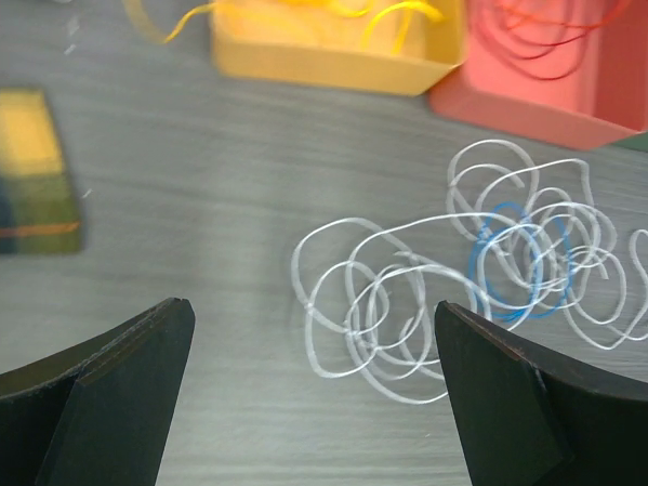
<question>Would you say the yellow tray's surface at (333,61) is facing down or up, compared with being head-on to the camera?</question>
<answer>Down.</answer>
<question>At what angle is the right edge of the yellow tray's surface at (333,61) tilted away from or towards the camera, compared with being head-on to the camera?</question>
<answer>1 degree away.</answer>
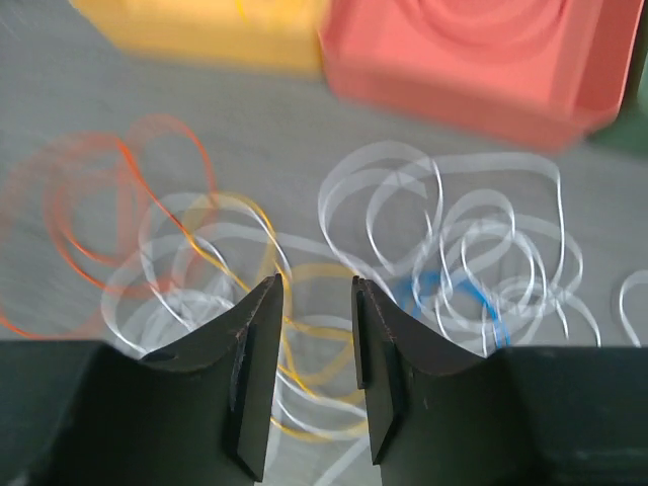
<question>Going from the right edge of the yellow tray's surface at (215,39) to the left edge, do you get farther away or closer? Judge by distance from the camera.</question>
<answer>Farther away.</answer>
